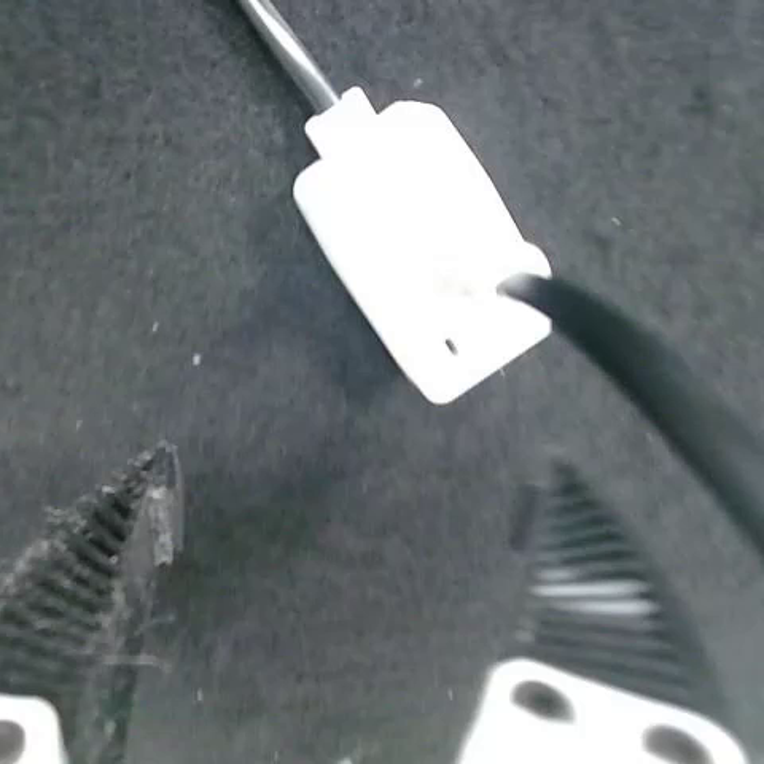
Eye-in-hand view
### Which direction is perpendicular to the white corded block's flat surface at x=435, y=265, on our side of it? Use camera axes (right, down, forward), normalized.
(0.31, 0.26, -0.92)

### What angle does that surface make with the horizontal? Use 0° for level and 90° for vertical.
9°

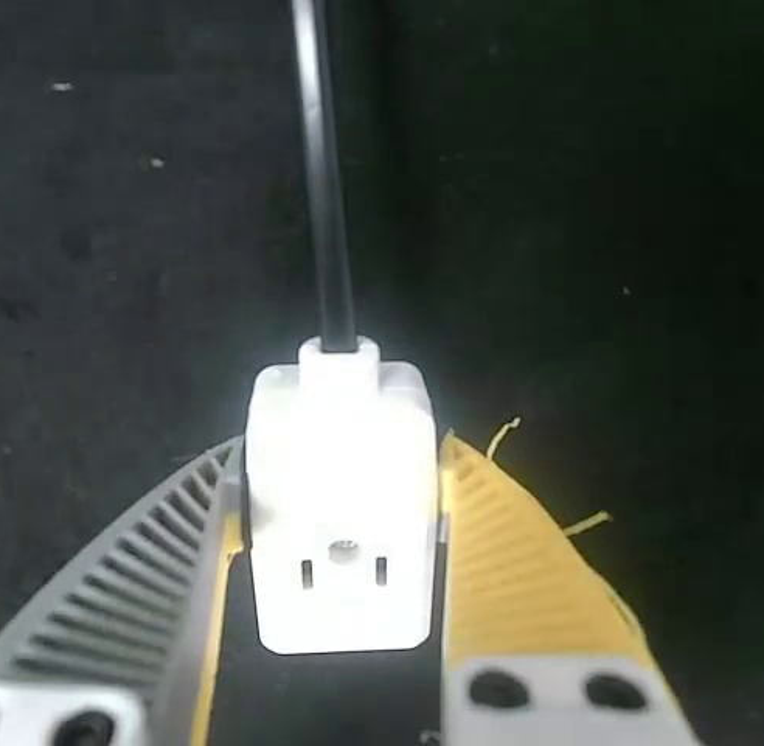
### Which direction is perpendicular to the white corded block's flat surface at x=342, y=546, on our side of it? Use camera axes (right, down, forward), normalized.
(0.07, 0.42, -0.90)

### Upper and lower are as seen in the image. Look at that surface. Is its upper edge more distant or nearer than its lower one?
nearer

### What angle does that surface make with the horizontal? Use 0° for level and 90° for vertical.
4°

